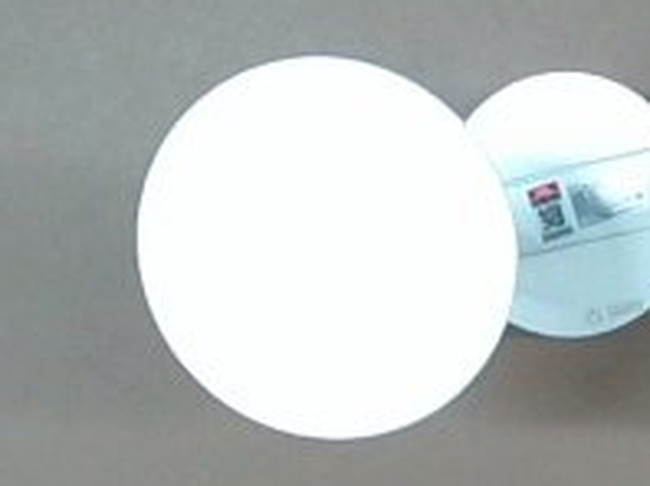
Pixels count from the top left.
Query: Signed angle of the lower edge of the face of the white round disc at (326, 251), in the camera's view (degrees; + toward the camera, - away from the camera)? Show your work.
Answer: Normal (right, down, forward): (-0.18, 0.03, -0.98)
Result: -2
